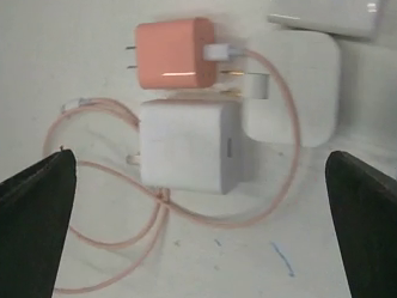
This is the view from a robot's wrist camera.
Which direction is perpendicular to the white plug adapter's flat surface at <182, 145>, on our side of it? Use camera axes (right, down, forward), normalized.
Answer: (-0.32, 0.18, -0.93)
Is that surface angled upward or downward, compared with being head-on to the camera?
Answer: Down
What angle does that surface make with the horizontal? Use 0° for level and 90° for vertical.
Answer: 8°
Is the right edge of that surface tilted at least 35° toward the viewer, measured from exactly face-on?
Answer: No
